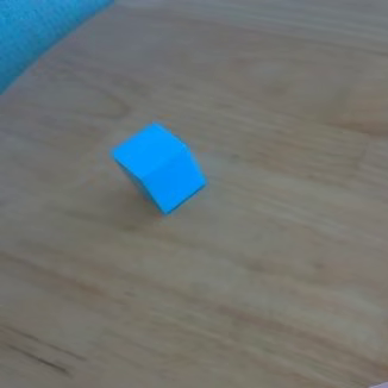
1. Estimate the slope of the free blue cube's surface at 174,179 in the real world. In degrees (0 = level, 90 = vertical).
90 deg
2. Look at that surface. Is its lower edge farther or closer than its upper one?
farther
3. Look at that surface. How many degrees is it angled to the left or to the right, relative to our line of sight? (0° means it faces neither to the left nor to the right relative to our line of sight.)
right by 33 deg
